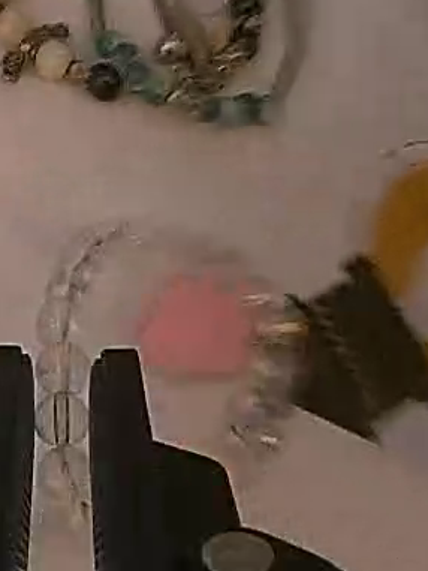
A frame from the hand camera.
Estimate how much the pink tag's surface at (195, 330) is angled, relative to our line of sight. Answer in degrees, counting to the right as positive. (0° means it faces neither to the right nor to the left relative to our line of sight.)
14
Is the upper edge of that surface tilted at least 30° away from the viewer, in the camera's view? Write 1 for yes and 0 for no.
0
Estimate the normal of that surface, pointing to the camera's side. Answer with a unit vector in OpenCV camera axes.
(0.25, -0.29, -0.92)
